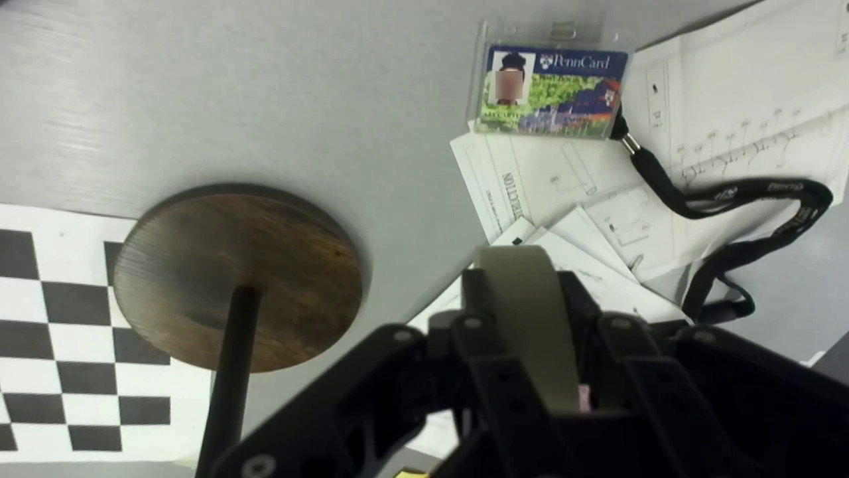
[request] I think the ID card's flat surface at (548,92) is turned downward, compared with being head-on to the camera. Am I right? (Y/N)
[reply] Y
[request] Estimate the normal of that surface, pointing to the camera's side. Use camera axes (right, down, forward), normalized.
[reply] [0.03, 0.55, -0.84]
